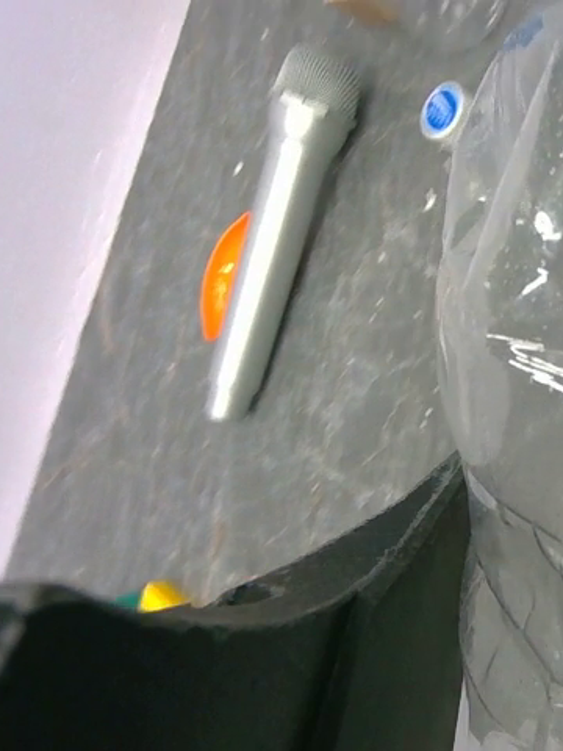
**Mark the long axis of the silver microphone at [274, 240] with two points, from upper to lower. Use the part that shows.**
[328, 55] and [223, 421]

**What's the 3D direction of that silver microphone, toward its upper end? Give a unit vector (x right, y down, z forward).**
x=0.25, y=-0.90, z=-0.35

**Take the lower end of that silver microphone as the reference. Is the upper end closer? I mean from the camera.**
Yes.

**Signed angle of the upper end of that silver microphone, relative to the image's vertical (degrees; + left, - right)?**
-16

